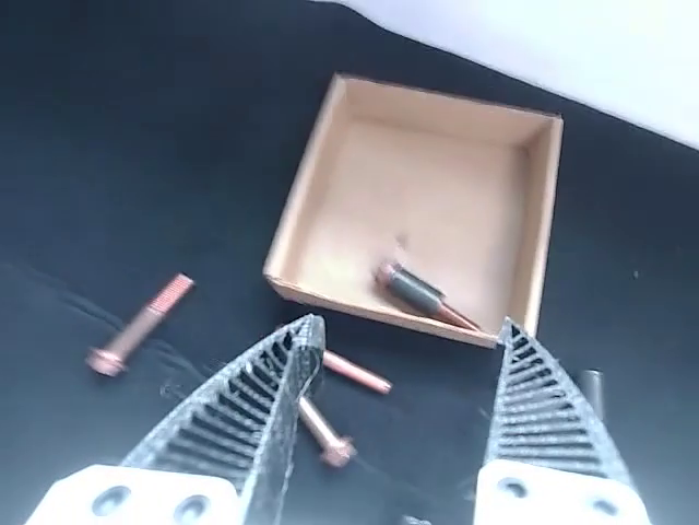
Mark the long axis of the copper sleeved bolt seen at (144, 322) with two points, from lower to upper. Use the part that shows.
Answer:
(97, 372) and (188, 276)
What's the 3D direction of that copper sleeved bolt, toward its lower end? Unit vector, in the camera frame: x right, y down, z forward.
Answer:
(-0.57, 0.73, -0.39)
